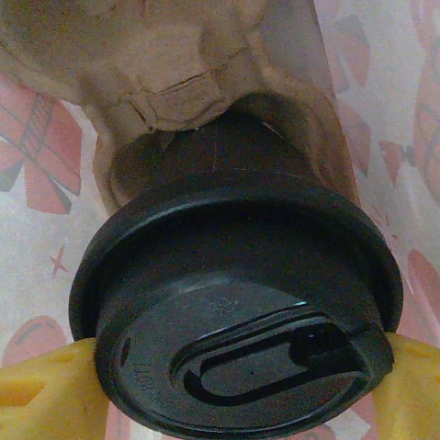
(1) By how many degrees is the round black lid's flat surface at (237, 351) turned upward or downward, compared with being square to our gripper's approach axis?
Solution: 7 degrees down
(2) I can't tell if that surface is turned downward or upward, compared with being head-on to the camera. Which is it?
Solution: Down
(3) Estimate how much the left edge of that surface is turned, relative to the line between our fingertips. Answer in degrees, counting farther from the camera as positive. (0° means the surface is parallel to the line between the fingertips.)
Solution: -1
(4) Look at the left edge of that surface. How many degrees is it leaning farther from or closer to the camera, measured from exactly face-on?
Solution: 3 degrees closer
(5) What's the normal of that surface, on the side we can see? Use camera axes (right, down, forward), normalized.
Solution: (-0.01, 0.53, -0.85)
